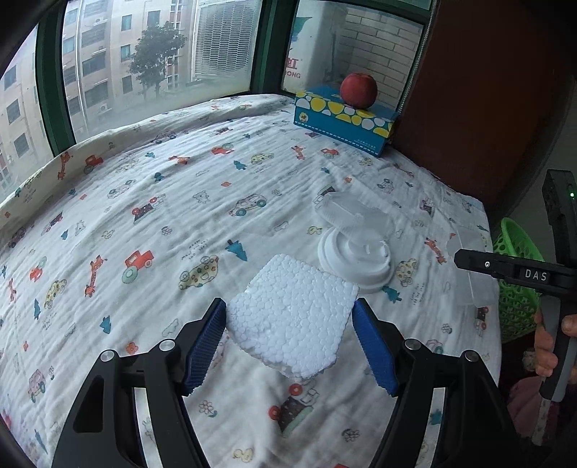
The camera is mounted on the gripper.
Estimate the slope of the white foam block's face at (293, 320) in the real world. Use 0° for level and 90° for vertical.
7°
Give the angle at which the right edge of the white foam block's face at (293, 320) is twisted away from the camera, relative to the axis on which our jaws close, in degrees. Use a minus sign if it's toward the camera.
0
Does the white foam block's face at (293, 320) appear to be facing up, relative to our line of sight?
yes
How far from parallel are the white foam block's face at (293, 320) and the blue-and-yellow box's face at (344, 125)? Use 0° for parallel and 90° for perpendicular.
85°
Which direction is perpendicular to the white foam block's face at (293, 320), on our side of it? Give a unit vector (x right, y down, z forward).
(0.02, -0.67, -0.74)
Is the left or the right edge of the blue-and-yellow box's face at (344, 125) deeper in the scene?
left
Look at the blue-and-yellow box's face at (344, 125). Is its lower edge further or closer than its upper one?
further
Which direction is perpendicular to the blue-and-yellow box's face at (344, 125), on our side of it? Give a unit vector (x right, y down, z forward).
(-0.53, 0.67, -0.51)
